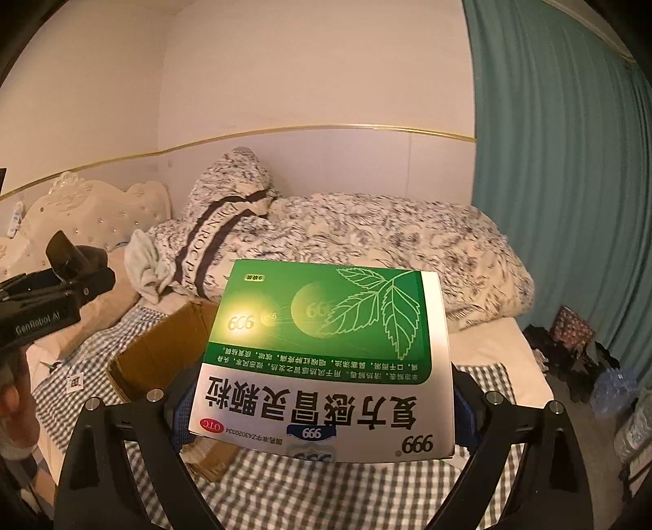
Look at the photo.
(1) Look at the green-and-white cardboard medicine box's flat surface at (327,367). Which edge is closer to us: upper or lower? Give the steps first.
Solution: Normal (right, down, forward): [-0.01, -0.61, -0.80]
Result: lower
